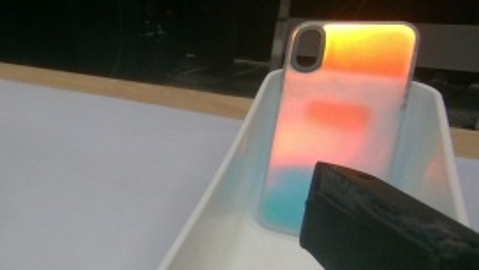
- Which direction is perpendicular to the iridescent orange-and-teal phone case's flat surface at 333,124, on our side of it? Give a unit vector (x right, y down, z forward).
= (0.07, -0.02, -1.00)
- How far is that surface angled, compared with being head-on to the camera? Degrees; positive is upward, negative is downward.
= 2
